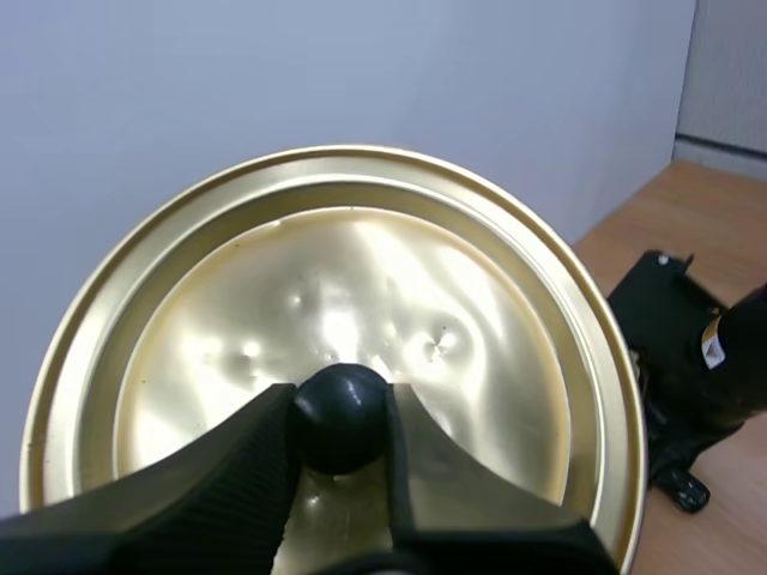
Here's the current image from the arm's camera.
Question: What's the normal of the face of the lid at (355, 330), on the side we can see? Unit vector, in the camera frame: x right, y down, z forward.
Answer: (-0.02, -0.22, -0.98)

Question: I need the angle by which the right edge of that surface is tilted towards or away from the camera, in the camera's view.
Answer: 4° towards the camera

